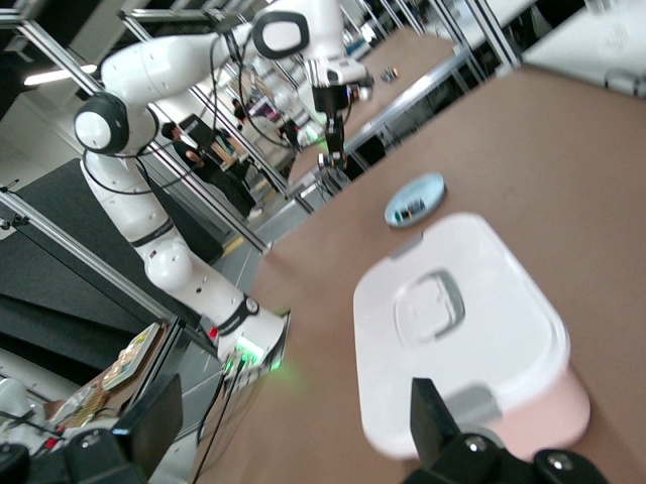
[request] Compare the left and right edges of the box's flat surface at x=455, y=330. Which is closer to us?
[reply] Right.
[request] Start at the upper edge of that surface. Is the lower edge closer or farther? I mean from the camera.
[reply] Closer.
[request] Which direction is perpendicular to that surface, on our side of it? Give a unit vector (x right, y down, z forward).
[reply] x=-0.66, y=-0.65, z=-0.38
